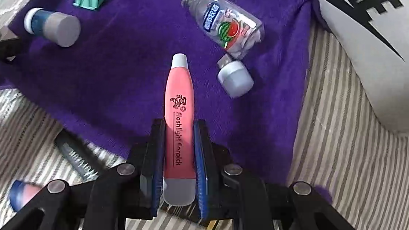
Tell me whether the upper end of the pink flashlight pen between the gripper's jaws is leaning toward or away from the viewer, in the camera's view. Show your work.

Ends: upper <179, 53>; lower <179, 205>
Axis, lower to upper (right, down, forward): [-0.05, -0.94, 0.33]
Result: away from the viewer

